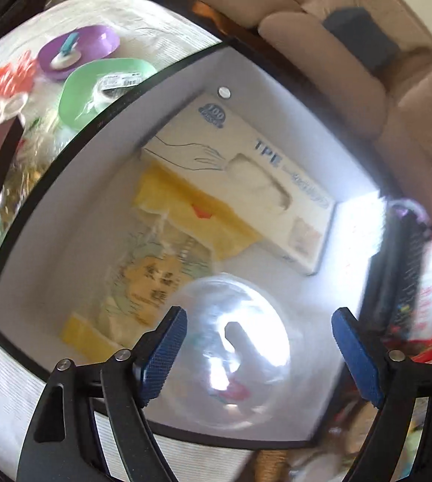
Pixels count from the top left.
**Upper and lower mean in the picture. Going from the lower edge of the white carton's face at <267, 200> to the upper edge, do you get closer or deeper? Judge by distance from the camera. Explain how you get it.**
Normal (right, down, forward): (0.38, -0.17, -0.91)
Result: deeper

